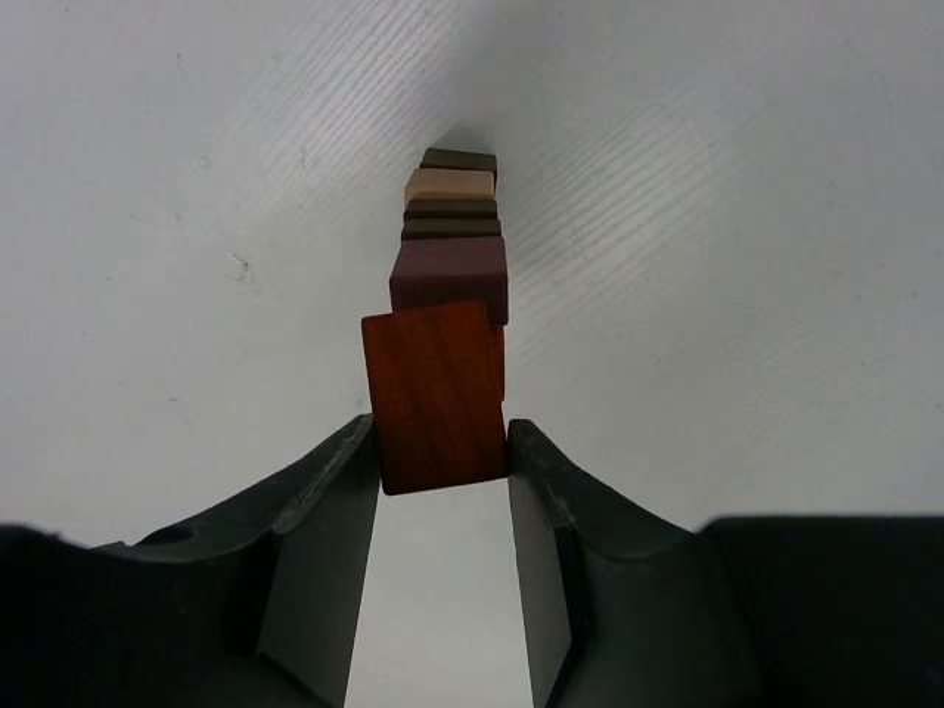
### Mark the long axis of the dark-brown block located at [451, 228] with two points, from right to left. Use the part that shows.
[500, 225] and [401, 230]

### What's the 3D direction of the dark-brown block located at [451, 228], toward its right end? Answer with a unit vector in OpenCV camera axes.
(1.00, -0.03, -0.03)

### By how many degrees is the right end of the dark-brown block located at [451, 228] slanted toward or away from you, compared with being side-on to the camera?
3° toward me

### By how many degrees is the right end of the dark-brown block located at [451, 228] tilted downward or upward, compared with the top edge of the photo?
3° upward

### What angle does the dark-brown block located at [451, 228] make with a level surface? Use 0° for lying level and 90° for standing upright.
1°

